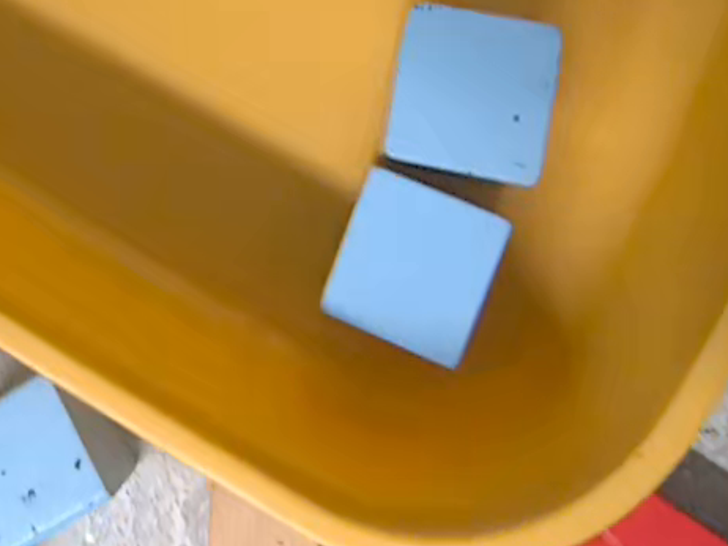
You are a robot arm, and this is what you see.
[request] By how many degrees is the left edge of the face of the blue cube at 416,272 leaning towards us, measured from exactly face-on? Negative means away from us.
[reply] 4
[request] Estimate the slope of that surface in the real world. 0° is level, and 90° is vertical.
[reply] 2°.
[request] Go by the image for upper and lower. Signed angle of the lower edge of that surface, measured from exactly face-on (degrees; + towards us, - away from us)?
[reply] -5
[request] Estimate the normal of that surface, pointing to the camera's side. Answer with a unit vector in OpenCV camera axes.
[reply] [0.02, 0.08, -1.00]
